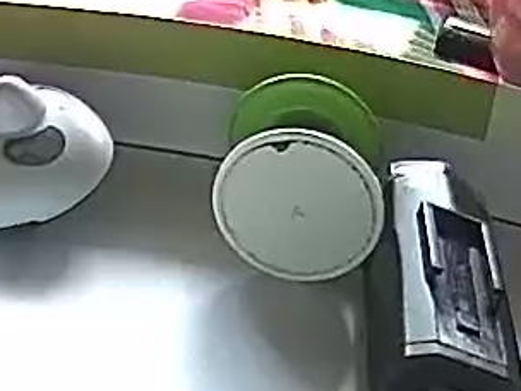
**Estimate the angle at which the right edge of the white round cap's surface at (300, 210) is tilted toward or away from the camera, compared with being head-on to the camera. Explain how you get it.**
Normal (right, down, forward): x=-0.10, y=0.47, z=-0.88
Result: toward the camera by 4°

